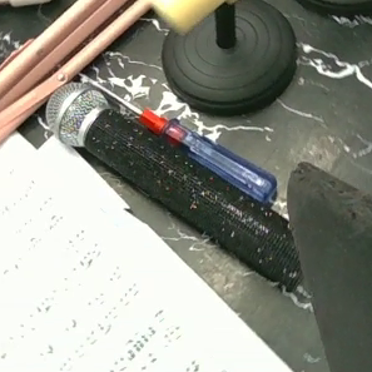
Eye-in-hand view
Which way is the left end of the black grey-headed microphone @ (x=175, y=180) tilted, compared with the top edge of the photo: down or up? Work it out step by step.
Ends: left (x=52, y=95); right (x=306, y=271)
Result: Up.
